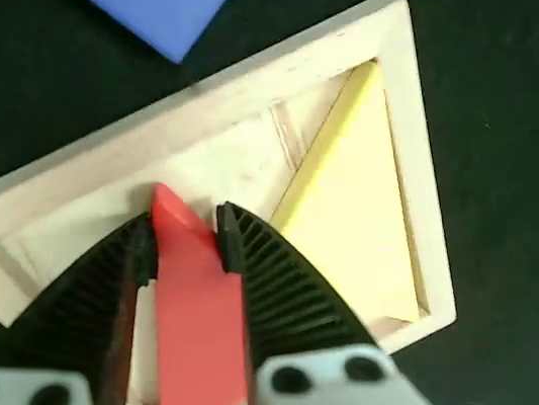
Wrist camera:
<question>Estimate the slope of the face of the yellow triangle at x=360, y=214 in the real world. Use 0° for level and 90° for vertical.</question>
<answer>3 degrees</answer>
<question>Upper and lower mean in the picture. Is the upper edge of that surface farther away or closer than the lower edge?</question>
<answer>closer</answer>
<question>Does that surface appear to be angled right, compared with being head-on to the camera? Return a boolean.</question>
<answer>true</answer>
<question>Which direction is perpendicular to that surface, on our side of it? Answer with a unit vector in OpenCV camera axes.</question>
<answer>x=0.40, y=0.53, z=-0.75</answer>
